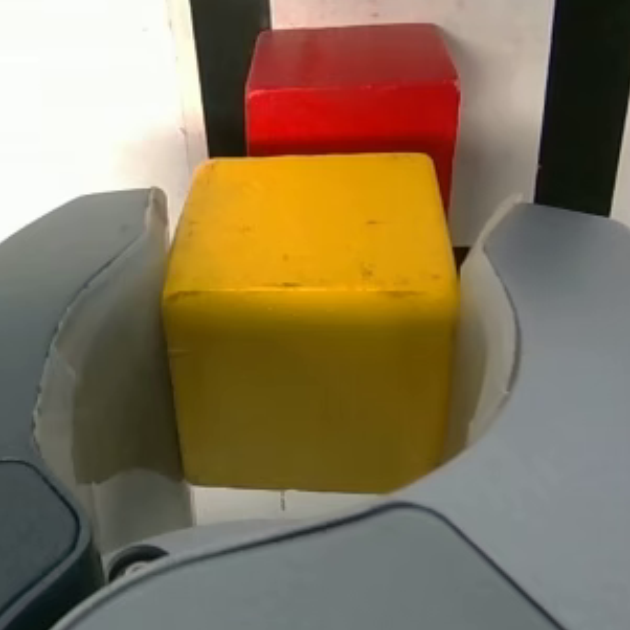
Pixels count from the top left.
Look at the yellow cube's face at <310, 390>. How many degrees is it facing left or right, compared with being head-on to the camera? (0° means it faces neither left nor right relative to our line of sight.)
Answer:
2° left.
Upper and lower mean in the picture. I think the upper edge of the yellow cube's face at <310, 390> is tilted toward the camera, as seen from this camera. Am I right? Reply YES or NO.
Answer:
YES
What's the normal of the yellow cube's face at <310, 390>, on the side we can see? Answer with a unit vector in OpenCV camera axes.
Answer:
[-0.02, 0.55, -0.84]
